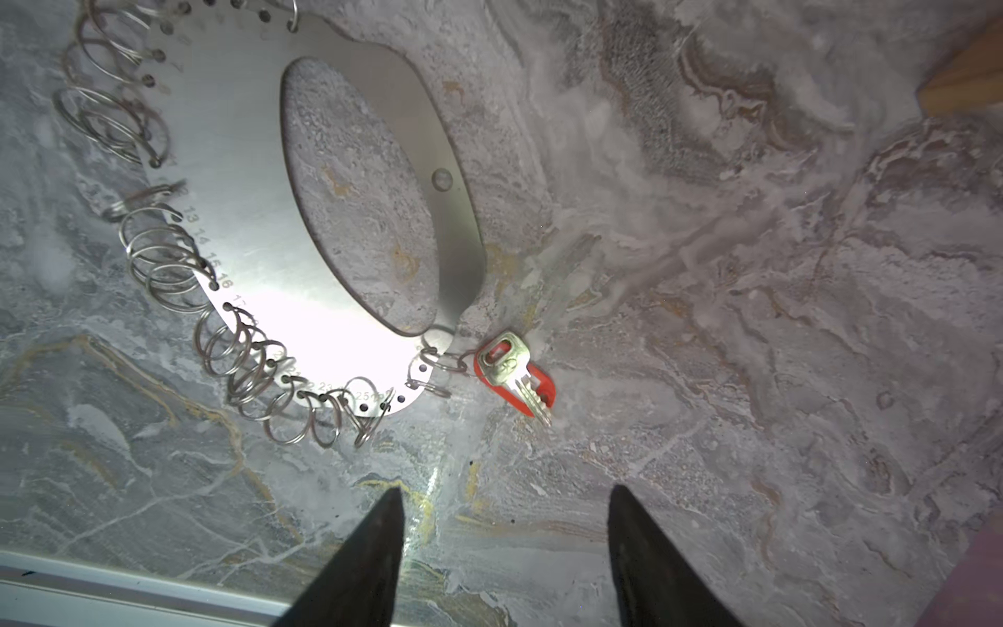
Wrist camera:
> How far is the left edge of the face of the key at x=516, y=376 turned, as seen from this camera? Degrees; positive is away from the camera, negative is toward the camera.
-11
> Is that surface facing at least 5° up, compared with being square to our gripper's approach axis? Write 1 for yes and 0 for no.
1
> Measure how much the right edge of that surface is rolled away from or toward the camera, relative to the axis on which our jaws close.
8° away
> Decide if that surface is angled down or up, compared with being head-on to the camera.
down
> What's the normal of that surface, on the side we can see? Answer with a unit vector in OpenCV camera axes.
[0.14, 0.25, -0.96]
